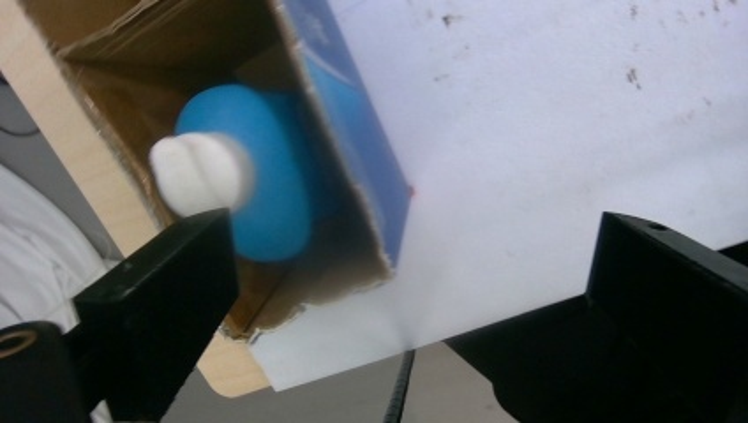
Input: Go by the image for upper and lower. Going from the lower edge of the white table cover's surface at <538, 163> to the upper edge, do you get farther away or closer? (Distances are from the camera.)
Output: Closer.
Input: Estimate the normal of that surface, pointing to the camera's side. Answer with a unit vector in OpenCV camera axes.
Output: [-0.11, 0.29, -0.95]
